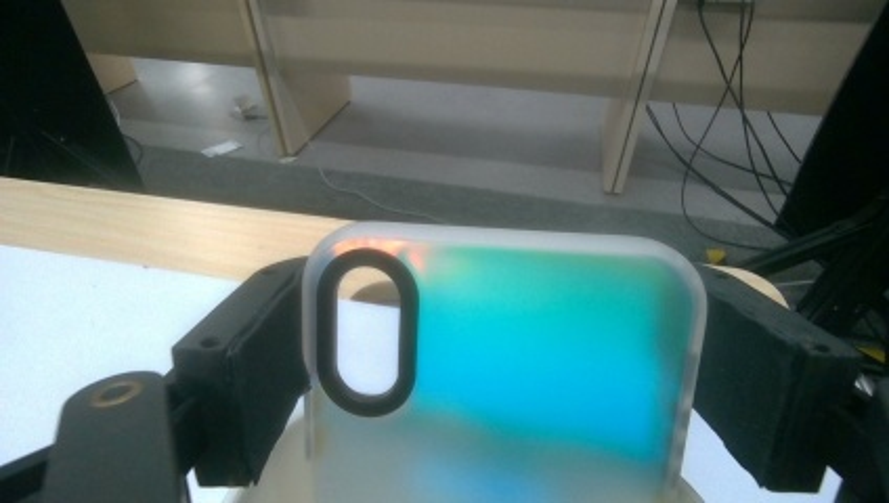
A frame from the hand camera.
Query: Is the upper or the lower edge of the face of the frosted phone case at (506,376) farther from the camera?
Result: the lower edge
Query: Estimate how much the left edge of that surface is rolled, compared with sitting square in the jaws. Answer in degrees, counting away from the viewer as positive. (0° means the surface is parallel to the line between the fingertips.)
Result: 3
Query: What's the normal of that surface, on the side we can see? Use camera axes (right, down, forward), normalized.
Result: x=-0.05, y=0.29, z=-0.96
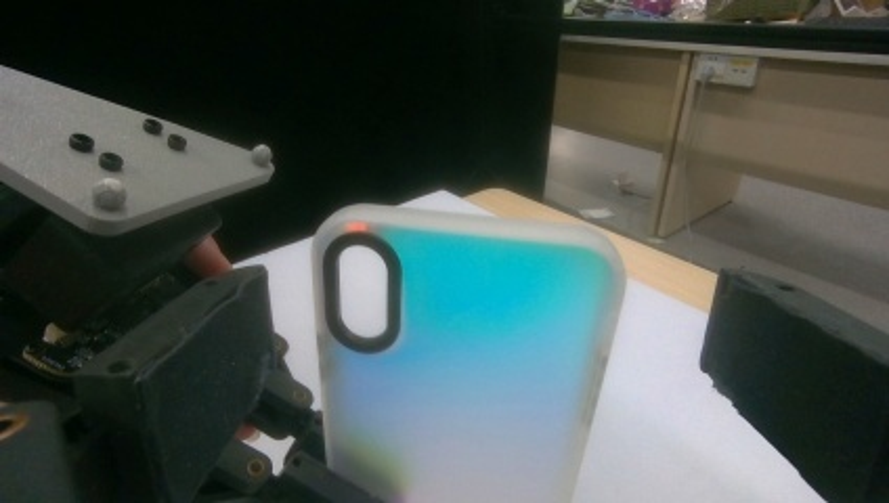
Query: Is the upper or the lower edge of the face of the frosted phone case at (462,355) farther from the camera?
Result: the lower edge
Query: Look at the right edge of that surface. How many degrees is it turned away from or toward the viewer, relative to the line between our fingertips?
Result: toward the viewer by 8 deg
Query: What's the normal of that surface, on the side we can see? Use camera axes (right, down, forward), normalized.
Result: x=-0.14, y=0.39, z=-0.91
